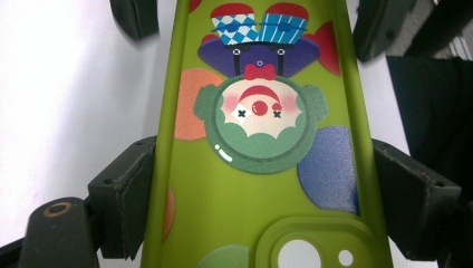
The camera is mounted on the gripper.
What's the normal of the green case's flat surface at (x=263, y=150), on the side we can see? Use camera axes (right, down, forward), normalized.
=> x=-0.04, y=-0.34, z=-0.94
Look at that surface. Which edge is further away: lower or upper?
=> Upper.
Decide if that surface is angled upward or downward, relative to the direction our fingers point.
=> Up.
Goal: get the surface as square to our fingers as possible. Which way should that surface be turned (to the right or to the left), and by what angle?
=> Turn it right by 3 deg.
